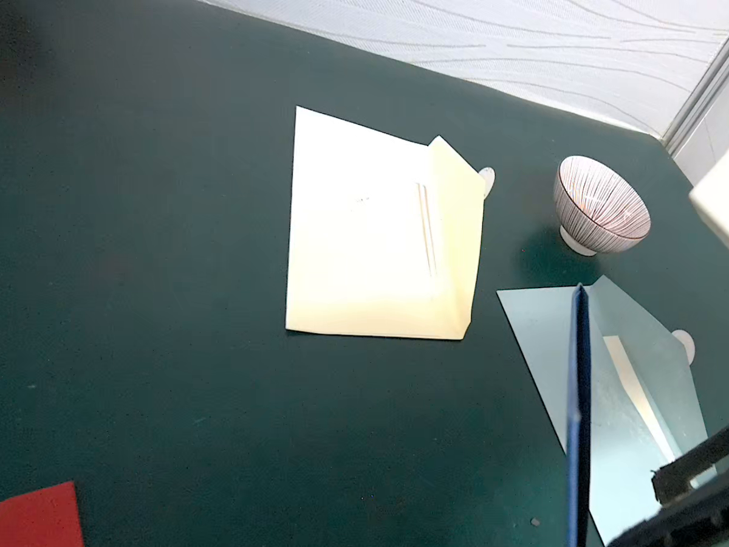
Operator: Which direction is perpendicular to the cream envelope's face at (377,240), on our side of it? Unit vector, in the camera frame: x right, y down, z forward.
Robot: [0.13, -0.67, -0.73]
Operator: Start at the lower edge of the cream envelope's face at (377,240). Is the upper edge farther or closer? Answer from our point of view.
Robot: Farther
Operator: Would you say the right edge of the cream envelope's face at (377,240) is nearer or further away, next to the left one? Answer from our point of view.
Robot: Further away
